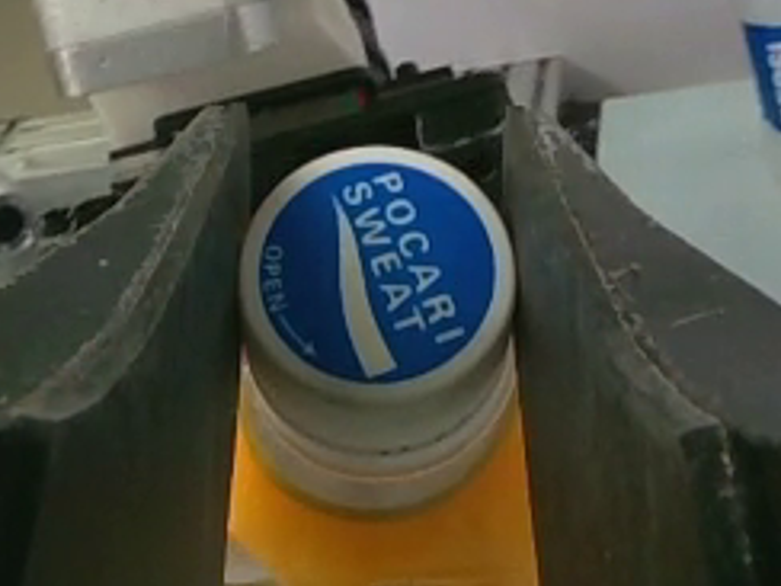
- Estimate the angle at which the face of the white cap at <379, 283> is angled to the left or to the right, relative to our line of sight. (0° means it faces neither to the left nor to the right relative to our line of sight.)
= 1 degree left
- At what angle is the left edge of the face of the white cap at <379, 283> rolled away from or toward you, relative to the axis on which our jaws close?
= 0 degrees
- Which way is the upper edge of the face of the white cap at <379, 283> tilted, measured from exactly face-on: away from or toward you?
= away
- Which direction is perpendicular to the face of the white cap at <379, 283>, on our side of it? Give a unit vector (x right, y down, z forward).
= x=-0.01, y=-0.42, z=-0.91
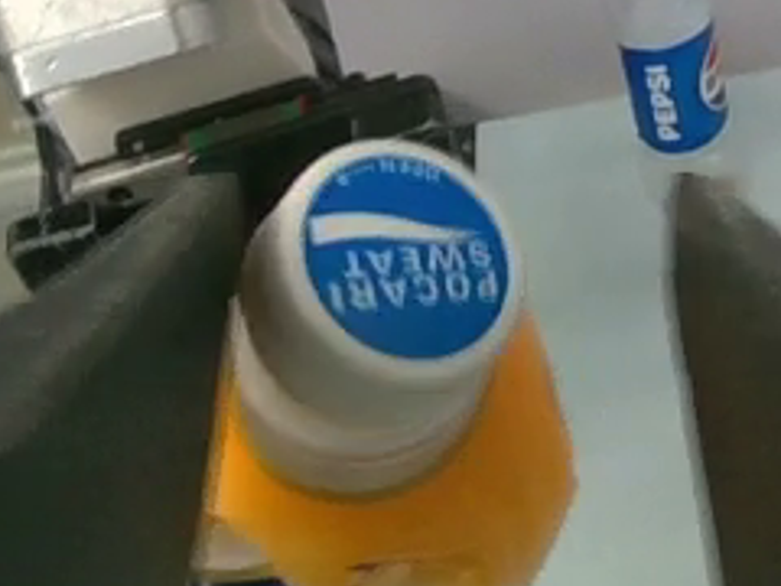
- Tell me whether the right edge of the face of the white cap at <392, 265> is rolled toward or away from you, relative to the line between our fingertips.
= away
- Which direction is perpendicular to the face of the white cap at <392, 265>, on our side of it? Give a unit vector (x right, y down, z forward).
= x=0.34, y=-0.35, z=-0.87
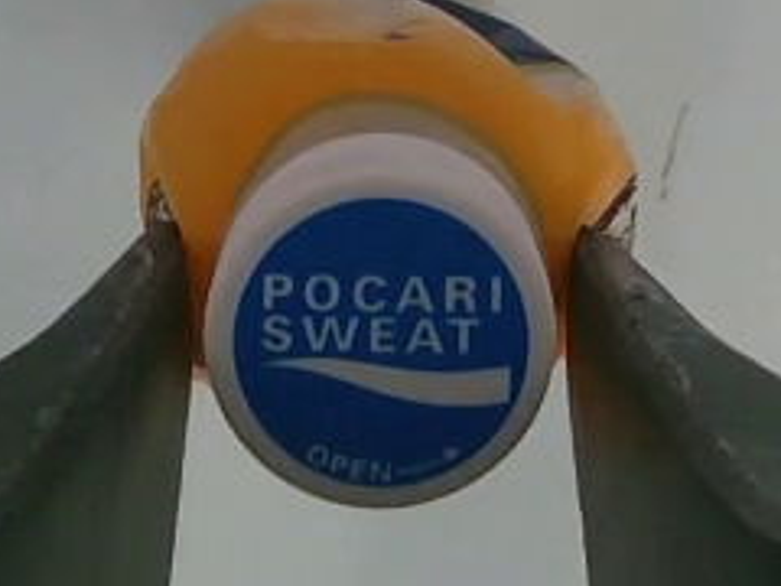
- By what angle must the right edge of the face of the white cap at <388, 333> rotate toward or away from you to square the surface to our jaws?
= 0 degrees
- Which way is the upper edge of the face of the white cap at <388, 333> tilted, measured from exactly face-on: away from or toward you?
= toward
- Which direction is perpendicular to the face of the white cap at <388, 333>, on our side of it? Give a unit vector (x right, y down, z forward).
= x=0.00, y=0.34, z=-0.94
